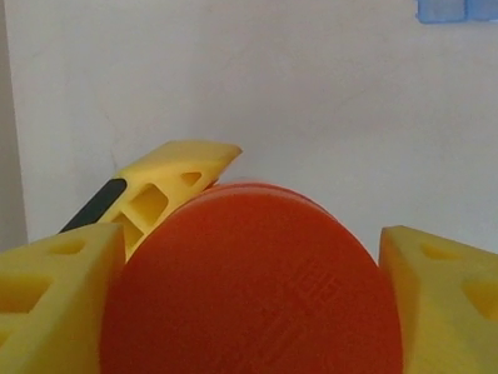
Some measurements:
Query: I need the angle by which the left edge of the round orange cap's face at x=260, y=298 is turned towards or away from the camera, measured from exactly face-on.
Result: 0°
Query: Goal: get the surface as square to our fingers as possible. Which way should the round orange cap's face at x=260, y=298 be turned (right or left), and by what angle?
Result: turn it 1° right
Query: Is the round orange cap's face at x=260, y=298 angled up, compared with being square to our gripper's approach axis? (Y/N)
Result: Y
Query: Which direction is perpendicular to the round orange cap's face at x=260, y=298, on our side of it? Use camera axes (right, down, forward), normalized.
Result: (-0.02, 0.04, -1.00)
